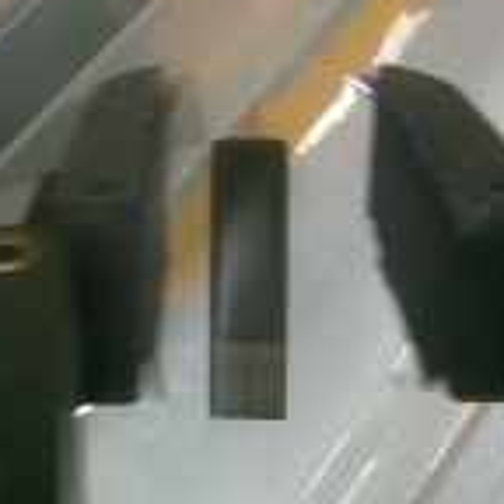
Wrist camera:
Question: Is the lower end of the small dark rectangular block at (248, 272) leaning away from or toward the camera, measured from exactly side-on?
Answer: toward

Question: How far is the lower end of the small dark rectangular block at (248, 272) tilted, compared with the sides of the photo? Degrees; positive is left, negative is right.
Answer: -1

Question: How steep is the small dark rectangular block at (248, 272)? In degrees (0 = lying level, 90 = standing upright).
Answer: 4 degrees

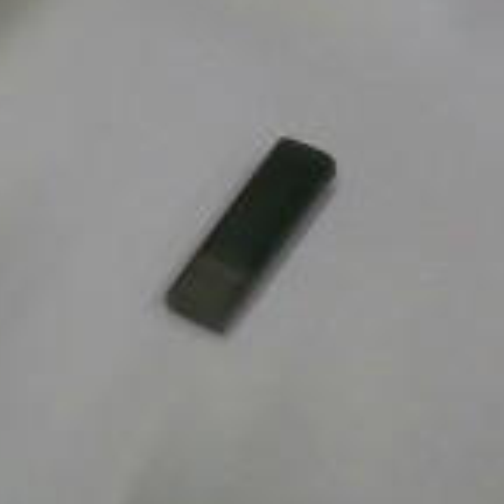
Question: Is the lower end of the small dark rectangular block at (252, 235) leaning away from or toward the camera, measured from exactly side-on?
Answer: toward

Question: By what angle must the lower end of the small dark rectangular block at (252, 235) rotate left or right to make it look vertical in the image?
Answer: turn it right by 36 degrees

